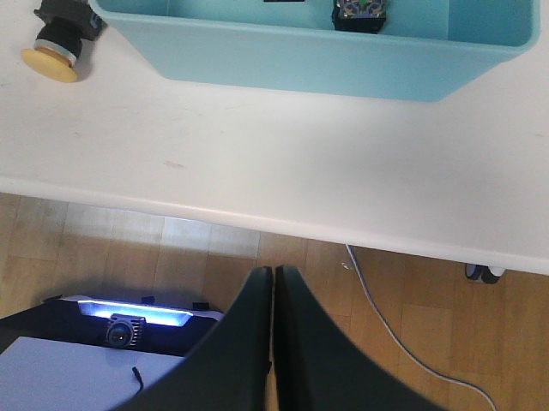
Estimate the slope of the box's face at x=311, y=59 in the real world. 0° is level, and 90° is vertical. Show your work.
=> Normal (right, down, forward): x=-0.10, y=0.99, z=-0.01
Up: x=0.01, y=-0.09, z=-1.00
Result: 85 deg
